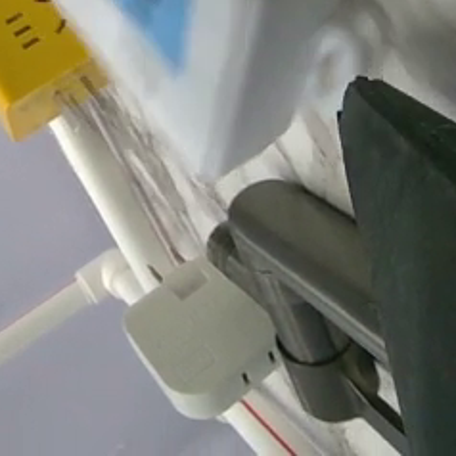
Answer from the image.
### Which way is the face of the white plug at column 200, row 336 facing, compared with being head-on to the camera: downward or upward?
up

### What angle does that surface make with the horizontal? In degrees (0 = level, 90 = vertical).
88 degrees

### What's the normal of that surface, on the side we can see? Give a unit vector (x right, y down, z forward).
[-0.21, -0.65, -0.73]

